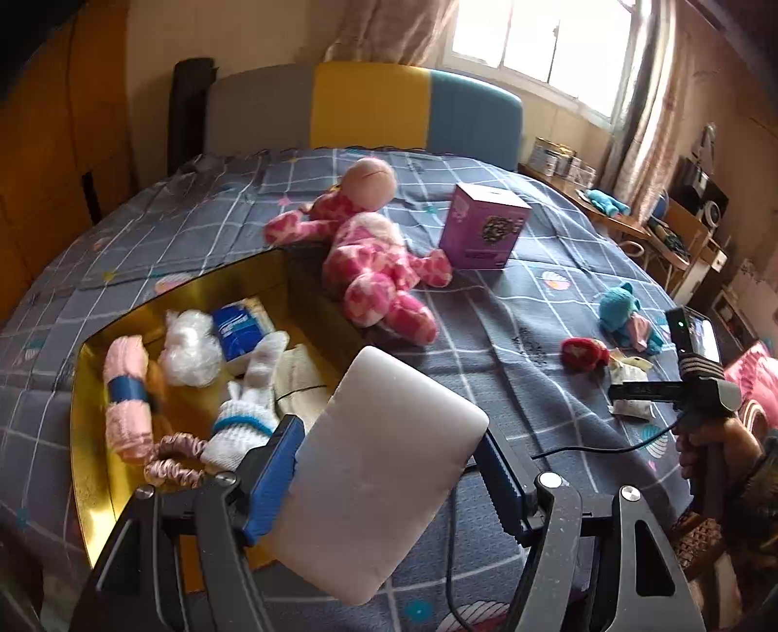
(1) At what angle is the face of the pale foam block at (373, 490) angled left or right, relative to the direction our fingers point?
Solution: 2° left
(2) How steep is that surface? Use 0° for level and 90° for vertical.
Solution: 24°
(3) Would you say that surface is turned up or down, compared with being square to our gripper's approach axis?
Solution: up
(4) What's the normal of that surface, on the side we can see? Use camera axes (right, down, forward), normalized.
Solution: (-0.01, -0.39, -0.92)
